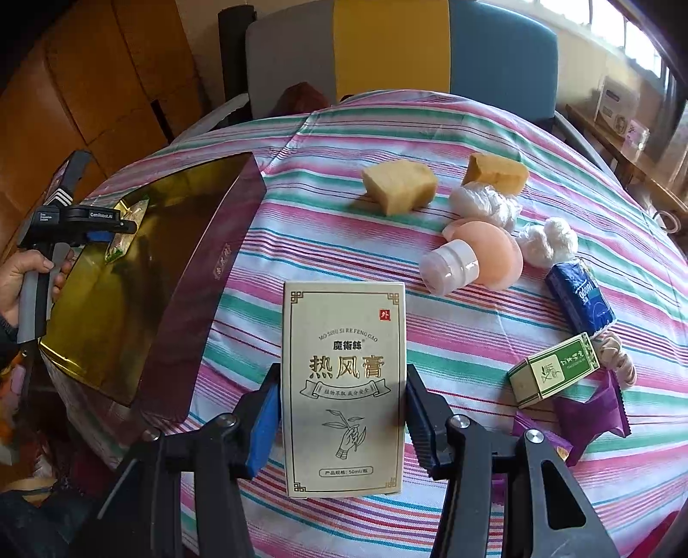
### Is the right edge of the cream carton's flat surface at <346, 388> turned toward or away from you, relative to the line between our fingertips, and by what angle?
1 deg away from me

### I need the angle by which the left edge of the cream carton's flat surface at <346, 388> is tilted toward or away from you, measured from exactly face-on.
2 deg toward me

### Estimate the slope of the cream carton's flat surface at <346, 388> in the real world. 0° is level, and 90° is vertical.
17 deg

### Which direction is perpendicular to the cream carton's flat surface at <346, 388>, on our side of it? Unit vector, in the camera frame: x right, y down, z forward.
x=0.02, y=-0.34, z=-0.94

